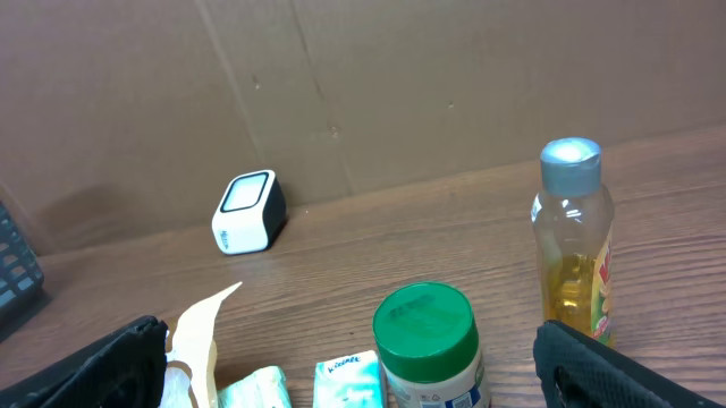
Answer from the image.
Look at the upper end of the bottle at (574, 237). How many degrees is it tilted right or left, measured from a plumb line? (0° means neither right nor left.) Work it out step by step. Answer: Ends: upper (570, 137); lower (577, 342)
Axis, lower to upper (right, down, forward): (-0.21, -0.93, -0.31)
Up: (-0.27, -0.87, -0.41)
Result: 0 deg
